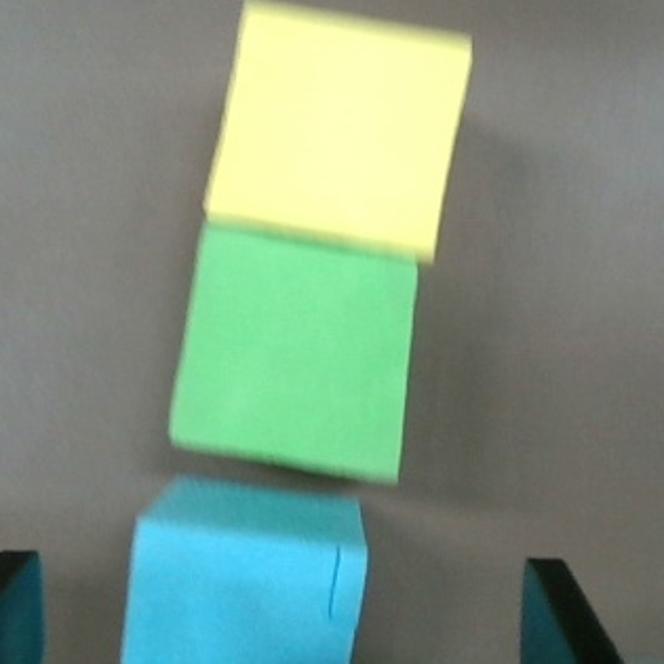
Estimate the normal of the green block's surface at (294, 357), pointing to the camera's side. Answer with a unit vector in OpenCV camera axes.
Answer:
[0.02, -0.07, -1.00]
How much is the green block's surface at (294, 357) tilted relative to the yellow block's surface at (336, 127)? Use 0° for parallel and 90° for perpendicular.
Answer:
3 degrees
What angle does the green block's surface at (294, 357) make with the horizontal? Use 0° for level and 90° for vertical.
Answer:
4 degrees
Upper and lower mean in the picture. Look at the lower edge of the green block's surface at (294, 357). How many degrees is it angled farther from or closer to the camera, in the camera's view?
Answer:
Closer to the camera by 2 degrees
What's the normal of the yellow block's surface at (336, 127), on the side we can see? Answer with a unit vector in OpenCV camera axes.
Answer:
[-0.01, -0.04, -1.00]
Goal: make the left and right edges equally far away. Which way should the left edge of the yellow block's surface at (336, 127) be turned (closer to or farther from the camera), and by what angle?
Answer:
0 degrees
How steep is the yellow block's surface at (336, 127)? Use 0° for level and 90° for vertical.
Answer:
1 degree
